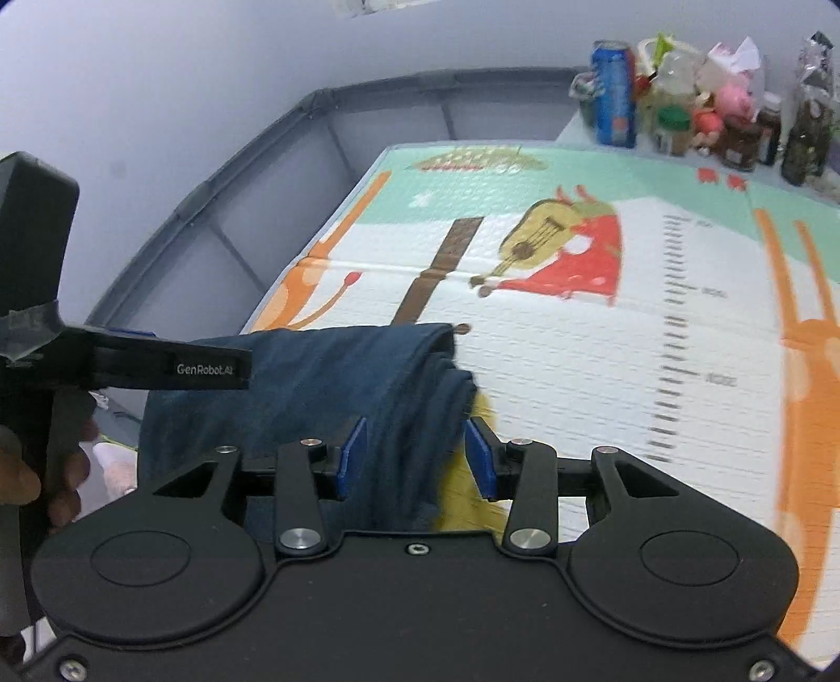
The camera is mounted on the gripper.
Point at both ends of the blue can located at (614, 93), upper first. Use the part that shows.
(613, 41) and (613, 146)

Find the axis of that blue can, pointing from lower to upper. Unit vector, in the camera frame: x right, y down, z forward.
(-0.22, -0.61, -0.76)

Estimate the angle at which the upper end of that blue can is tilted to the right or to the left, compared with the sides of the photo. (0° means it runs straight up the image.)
0 degrees

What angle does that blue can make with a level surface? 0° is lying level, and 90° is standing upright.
86 degrees

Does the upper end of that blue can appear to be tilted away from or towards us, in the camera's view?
towards

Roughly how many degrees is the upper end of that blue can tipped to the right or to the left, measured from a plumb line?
2 degrees right

